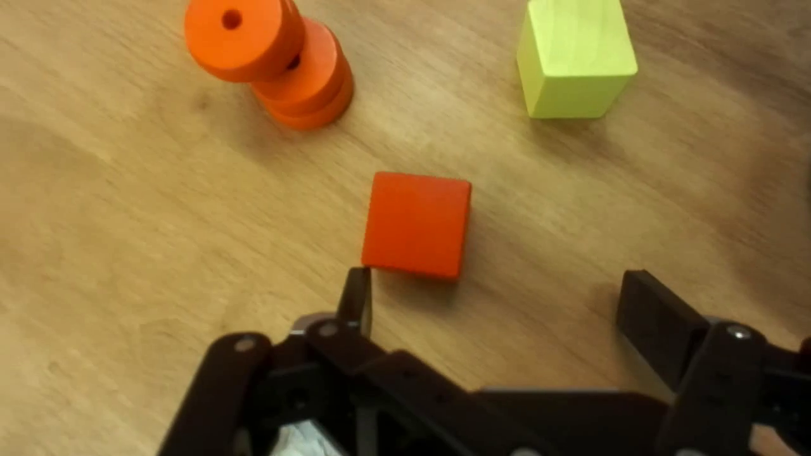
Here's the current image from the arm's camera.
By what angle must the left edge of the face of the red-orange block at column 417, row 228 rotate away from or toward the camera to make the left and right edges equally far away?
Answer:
Turn it 6° toward the camera.
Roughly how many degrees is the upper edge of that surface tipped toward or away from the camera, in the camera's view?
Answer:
5° away.
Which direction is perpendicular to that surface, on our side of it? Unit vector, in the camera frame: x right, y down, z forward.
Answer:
(-0.13, -0.09, -0.99)
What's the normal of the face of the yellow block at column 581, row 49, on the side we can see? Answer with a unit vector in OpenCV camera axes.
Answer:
(-0.13, -0.15, -0.98)
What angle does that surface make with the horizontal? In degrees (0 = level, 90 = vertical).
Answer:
1°.
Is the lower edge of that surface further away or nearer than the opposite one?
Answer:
Nearer.
